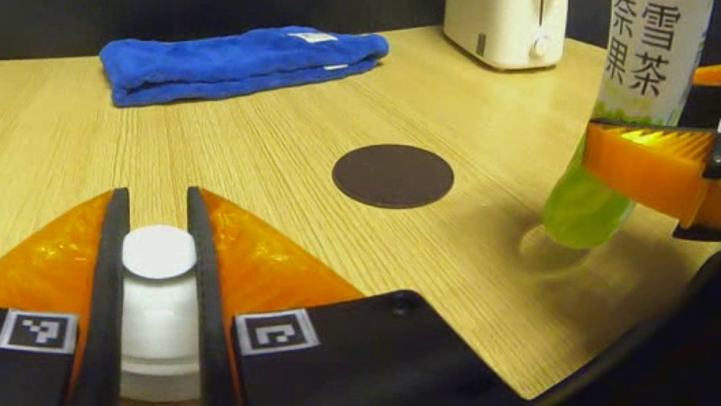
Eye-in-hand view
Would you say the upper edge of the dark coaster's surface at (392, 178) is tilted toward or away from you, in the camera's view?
away
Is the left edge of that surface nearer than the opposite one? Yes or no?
yes
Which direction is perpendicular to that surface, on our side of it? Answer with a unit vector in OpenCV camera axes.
[0.09, -0.76, -0.64]
